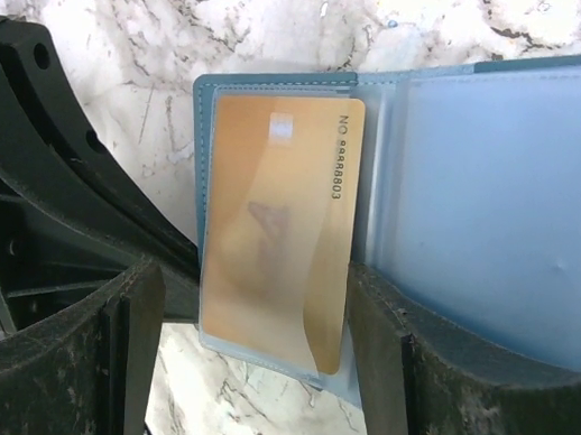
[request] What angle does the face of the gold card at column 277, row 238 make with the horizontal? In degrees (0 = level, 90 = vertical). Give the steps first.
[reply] Normal (right, down, forward): [-0.50, 0.14, -0.85]
Up: [-0.69, 0.05, -0.73]
Result: 14°
